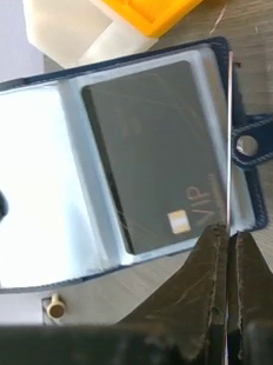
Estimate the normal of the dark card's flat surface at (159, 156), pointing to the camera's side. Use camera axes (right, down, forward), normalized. [-0.15, 0.16, -0.98]
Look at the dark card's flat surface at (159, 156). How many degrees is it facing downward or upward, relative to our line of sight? Downward by 6 degrees
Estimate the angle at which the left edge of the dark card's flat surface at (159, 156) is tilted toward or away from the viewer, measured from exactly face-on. Away from the viewer by 6 degrees
